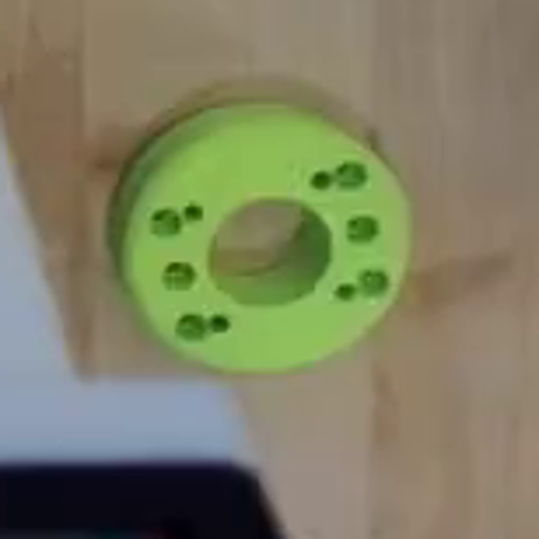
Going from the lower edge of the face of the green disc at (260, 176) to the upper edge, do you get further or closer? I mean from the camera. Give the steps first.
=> Normal (right, down, forward): [0.37, 0.46, -0.81]
Result: Closer.
